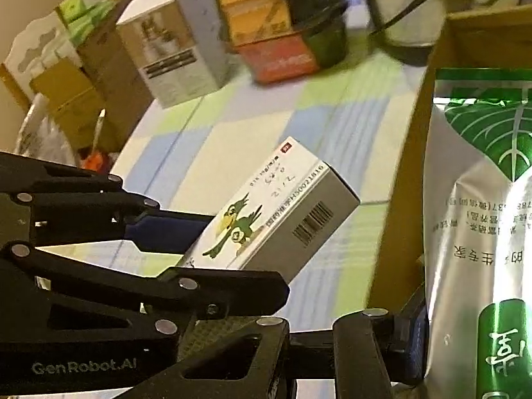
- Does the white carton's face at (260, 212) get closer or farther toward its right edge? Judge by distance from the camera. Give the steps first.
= Normal (right, down, forward): [-0.59, -0.54, -0.59]
Result: closer
